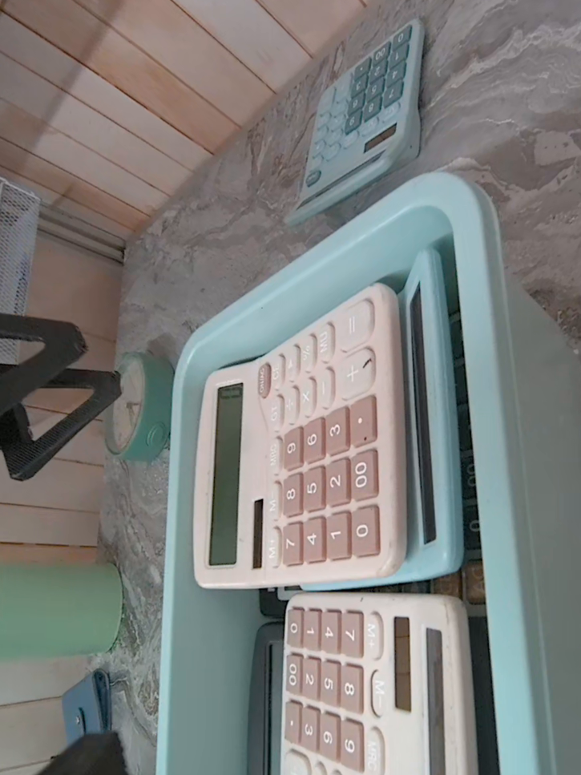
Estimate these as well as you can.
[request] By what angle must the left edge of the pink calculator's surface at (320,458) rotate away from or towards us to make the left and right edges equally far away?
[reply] Turn it towards us by 54°.
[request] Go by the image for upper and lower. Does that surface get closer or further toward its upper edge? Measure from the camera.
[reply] Further.
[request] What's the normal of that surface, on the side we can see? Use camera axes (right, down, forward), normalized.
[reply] (-0.82, -0.25, -0.51)
